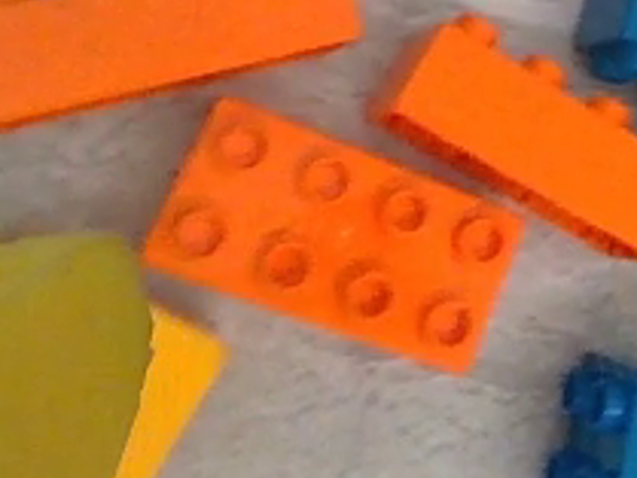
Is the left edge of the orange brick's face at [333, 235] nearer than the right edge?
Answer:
yes
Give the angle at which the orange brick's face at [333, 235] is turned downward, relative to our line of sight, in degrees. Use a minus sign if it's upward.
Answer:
4
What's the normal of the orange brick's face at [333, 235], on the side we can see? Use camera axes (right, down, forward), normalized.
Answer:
[0.13, 0.07, -0.99]
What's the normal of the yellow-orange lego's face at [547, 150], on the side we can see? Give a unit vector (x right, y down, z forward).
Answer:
[0.13, 0.06, -0.99]
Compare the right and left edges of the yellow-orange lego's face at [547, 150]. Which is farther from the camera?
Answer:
right
